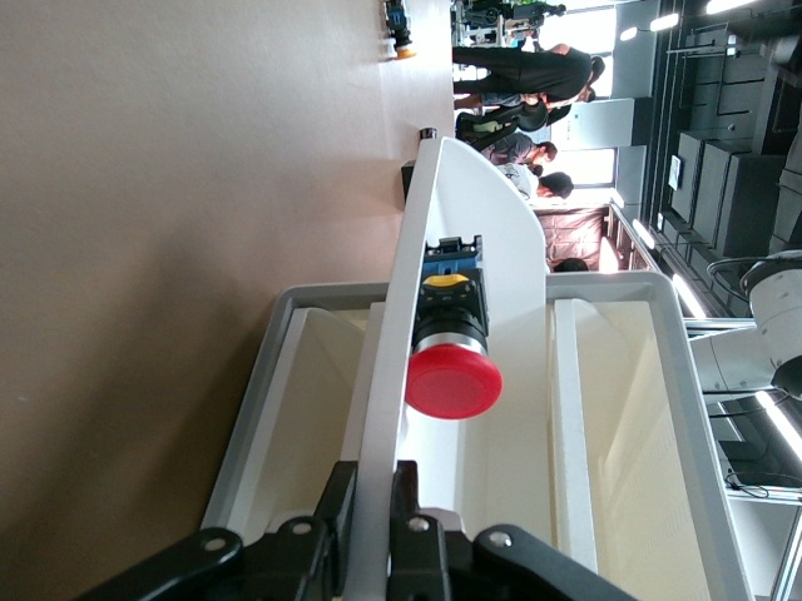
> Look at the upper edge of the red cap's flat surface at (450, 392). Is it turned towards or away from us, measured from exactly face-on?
towards us
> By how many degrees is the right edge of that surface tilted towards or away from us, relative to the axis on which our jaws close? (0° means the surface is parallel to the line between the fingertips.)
1 degree towards us
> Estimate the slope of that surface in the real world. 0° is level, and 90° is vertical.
81 degrees
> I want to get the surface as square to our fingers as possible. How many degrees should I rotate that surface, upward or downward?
turn it 36 degrees upward
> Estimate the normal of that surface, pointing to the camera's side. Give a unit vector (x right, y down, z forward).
x=-0.02, y=0.65, z=-0.76
